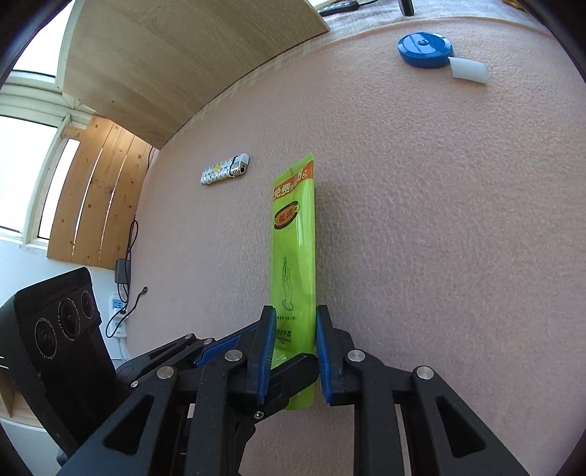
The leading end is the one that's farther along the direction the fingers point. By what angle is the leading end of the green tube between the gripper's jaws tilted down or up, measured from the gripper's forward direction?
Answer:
59° up
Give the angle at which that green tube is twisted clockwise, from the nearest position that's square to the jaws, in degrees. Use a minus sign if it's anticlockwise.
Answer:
-2
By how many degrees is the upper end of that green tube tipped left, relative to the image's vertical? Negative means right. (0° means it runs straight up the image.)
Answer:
1
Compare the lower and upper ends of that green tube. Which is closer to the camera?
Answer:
lower
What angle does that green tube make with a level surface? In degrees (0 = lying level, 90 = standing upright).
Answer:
3°
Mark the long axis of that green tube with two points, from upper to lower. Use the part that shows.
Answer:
<291, 153> and <295, 368>
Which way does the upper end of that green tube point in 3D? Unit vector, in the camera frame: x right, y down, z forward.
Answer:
x=-0.02, y=-0.94, z=0.34
